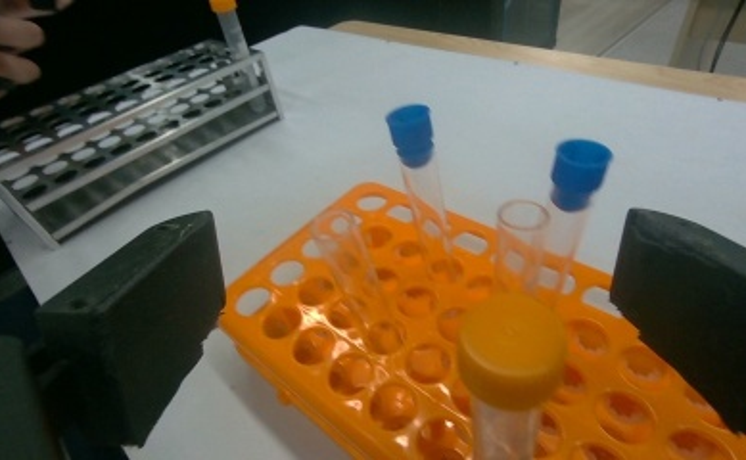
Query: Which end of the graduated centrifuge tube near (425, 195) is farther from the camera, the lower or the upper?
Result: the lower end
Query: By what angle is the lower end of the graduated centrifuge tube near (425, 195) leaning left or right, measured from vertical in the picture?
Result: 13° right
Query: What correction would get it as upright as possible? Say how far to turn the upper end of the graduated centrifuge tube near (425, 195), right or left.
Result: turn it 6° right
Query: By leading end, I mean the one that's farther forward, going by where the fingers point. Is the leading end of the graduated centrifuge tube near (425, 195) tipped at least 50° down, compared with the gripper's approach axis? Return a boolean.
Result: true
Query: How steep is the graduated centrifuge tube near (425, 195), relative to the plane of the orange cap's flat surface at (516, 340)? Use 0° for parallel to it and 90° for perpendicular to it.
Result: 84°
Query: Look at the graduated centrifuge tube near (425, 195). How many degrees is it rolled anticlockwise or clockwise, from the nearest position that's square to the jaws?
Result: 15° anticlockwise
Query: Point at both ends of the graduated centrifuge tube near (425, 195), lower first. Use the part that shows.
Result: (444, 282) and (405, 106)
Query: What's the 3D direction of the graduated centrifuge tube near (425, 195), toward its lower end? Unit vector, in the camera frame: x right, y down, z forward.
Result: [0.25, 0.72, 0.65]
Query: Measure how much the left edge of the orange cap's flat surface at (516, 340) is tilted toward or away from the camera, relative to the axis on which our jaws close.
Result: 8° away from the camera
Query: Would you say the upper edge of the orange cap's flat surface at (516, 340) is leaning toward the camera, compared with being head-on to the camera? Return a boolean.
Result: false
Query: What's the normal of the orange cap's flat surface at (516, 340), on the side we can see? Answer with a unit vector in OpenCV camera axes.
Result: [-0.15, -0.76, -0.64]
